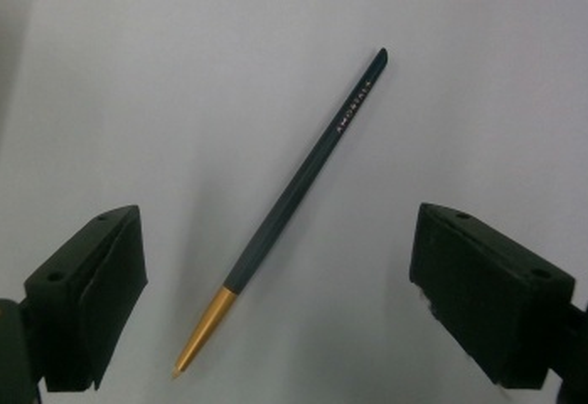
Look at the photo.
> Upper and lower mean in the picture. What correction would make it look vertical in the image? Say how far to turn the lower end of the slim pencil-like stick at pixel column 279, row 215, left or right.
Turn it right by 33°
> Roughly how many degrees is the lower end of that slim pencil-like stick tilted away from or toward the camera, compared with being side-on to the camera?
Toward by 4°
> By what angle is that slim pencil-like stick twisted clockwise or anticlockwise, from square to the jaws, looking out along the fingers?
Clockwise by 35°
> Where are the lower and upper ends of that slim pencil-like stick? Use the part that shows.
column 174, row 376 and column 386, row 50
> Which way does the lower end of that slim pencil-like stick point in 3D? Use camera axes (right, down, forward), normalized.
x=-0.54, y=0.84, z=-0.11
